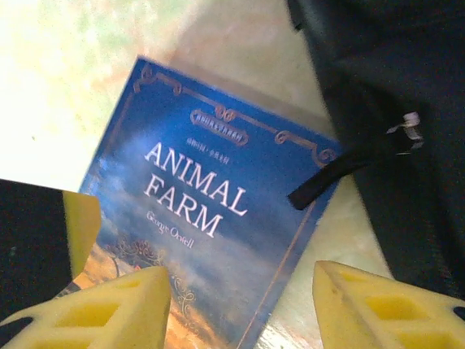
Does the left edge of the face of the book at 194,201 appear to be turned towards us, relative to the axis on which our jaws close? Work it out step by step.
Normal (right, down, forward): x=-0.36, y=-0.04, z=-0.93
Line between the fingertips: x=1.00, y=-0.02, z=-0.02
Result: no
